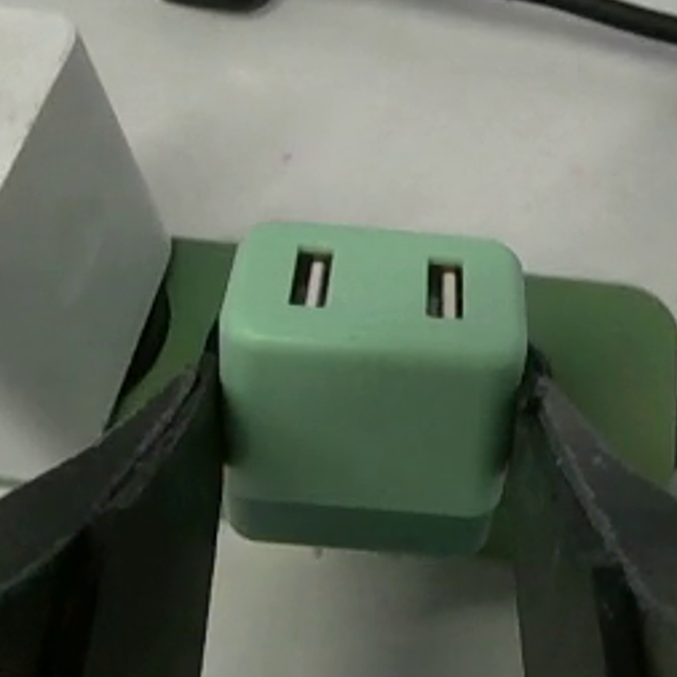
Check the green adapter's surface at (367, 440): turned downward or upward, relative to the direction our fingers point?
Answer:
up
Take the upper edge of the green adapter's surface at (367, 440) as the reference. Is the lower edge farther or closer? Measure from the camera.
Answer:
farther
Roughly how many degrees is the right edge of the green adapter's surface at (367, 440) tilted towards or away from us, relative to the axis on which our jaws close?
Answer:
towards by 1 degree
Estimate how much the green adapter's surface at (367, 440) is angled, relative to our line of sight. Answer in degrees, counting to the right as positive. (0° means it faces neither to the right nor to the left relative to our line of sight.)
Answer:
-5
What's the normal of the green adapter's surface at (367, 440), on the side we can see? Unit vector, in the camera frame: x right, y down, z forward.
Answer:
(-0.08, 0.66, -0.75)
